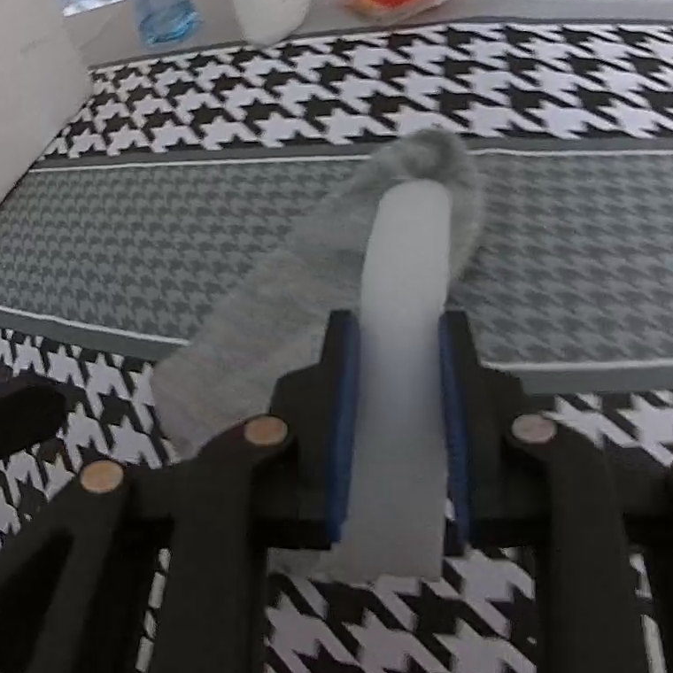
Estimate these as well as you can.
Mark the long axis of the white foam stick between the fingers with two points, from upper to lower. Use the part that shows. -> (408,179) and (387,583)
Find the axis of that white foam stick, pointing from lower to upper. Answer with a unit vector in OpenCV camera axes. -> (0.11, -0.88, 0.46)
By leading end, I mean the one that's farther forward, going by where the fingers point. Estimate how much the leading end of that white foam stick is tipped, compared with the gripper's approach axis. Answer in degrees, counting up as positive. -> 31
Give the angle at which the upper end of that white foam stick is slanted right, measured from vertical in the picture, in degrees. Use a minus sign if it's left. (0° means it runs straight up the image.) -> 3
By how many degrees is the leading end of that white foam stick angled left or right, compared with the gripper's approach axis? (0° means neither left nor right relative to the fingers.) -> right by 3°
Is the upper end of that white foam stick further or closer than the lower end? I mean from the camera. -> further
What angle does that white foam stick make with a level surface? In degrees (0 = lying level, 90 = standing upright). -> 3°
